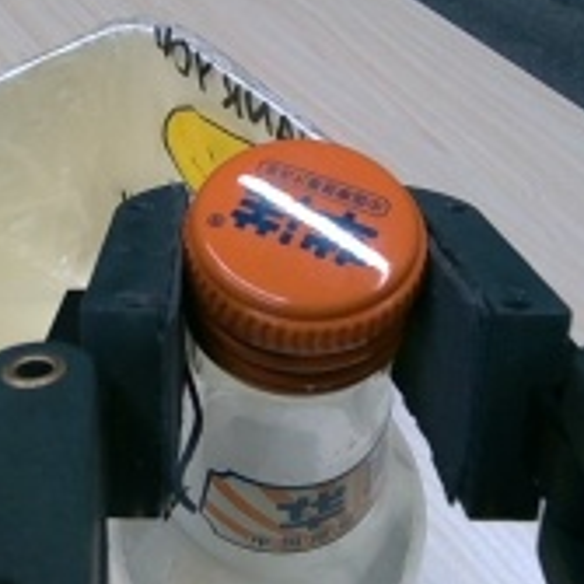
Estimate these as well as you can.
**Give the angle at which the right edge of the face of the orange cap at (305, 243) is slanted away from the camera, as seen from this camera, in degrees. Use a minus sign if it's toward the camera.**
7

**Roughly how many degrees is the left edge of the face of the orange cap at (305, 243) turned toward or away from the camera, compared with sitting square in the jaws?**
0°

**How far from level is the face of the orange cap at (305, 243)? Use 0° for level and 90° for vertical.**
5°

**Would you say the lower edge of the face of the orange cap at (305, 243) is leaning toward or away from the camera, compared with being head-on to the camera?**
Toward

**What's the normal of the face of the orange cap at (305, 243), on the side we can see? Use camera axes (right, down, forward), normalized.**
[0.08, -0.63, -0.78]

